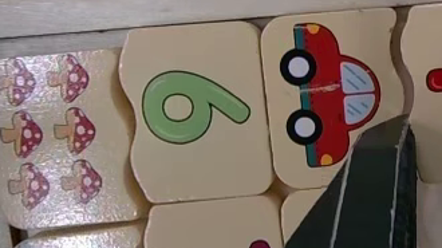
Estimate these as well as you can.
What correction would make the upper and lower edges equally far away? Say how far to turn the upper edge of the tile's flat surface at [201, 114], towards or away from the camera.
Turn it 9° away from the camera
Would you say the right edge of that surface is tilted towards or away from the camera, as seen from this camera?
Towards the camera
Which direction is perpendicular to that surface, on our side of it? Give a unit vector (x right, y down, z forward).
(-0.33, 0.16, -0.93)
